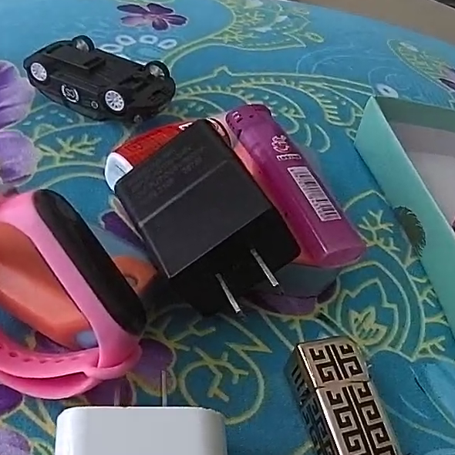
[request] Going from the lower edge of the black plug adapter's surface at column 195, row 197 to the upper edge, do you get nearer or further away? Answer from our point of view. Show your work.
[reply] Normal (right, down, forward): (-0.39, -0.48, -0.79)
Result: Further away
